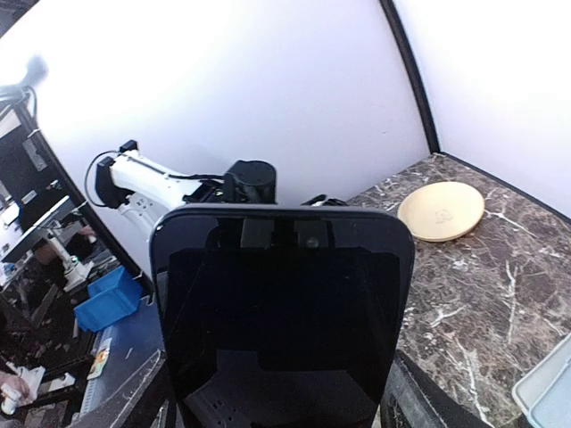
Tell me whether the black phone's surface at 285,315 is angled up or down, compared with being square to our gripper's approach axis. Up
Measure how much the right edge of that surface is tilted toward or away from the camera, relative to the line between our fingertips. Away from the camera by 1 deg
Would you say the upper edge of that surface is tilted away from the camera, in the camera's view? No
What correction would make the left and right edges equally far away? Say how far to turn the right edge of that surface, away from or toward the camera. Turn it toward the camera by 3 deg
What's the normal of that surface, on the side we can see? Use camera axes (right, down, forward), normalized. x=0.04, y=0.15, z=-0.99
